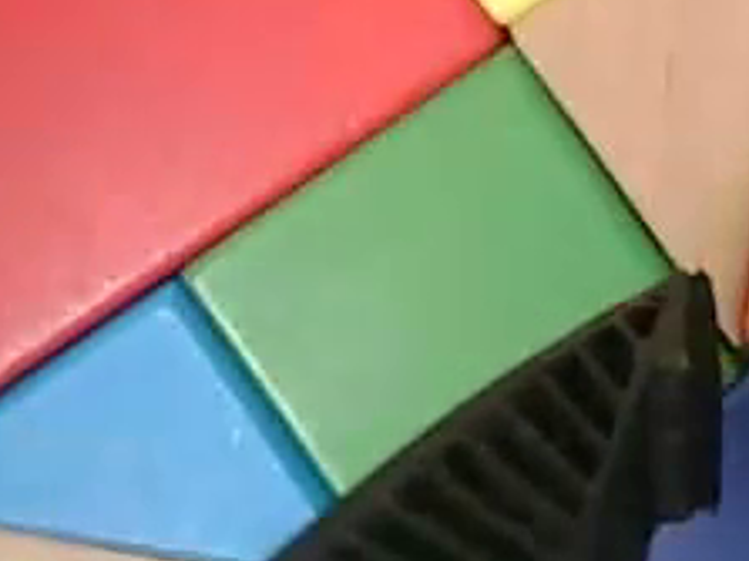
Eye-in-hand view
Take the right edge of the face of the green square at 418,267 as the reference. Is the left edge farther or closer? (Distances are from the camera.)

Farther

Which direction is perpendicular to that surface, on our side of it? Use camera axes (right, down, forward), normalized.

[-0.26, 0.19, -0.95]

